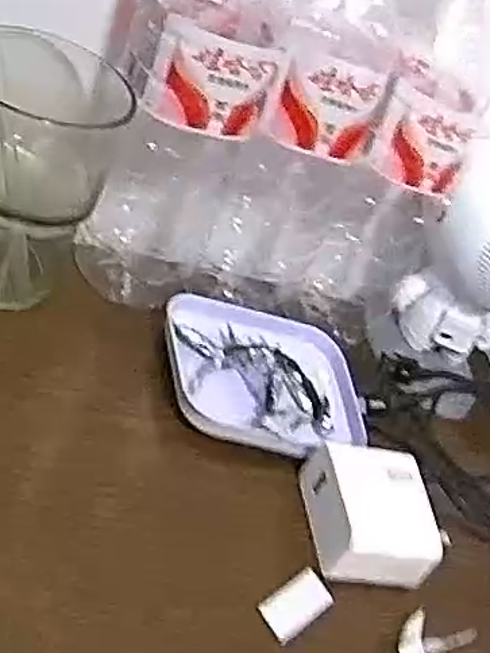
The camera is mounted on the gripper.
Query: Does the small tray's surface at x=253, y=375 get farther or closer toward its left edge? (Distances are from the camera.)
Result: closer
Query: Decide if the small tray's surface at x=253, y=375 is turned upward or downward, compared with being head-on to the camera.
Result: up
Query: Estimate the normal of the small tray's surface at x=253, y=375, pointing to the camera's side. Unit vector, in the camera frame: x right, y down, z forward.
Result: (0.43, -0.66, -0.61)
